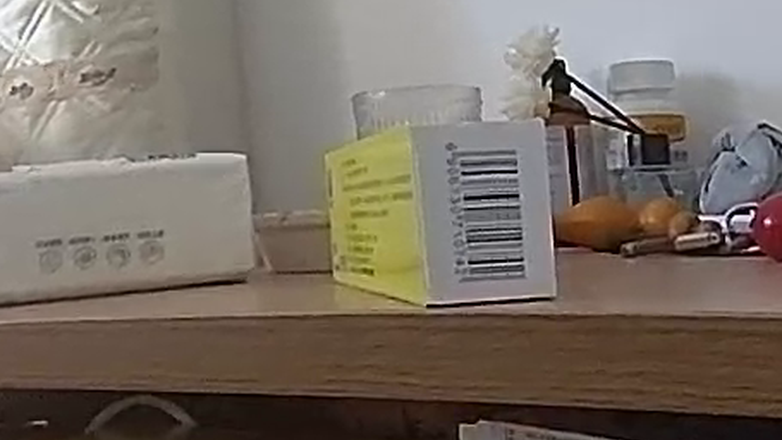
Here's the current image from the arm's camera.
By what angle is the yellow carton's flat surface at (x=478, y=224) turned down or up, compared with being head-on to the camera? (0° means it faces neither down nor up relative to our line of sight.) up by 1 degree
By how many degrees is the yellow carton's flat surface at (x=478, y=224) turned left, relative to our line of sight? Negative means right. -13
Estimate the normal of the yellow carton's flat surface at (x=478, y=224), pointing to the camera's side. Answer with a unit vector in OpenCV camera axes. x=0.16, y=-0.02, z=-0.99
